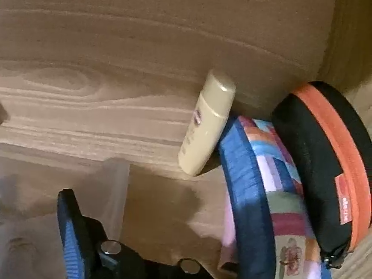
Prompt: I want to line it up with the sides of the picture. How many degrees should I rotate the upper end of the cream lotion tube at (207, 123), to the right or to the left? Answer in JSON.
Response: {"turn": "left", "degrees": 21}

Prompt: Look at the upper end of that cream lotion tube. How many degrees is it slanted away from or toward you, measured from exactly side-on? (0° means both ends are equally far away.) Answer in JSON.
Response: {"direction": "toward", "degrees": 31}

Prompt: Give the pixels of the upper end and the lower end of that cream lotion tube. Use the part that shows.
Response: (224, 73) and (185, 172)

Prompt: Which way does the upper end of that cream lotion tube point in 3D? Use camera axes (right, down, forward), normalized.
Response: x=0.31, y=-0.76, z=-0.57

